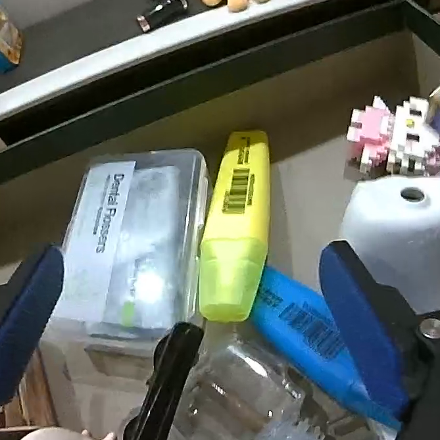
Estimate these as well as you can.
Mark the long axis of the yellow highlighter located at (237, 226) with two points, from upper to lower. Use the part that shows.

(249, 129) and (223, 322)

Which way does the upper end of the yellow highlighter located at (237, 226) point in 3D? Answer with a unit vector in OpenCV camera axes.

(0.13, -0.77, 0.62)

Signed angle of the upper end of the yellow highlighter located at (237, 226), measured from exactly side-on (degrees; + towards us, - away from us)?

-41

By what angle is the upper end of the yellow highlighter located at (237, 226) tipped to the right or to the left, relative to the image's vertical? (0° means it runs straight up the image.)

8° to the right

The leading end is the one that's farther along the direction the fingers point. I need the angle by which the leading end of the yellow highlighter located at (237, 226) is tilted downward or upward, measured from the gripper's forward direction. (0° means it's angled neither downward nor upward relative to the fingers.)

25° upward

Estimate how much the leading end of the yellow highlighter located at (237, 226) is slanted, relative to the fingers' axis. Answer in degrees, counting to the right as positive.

12

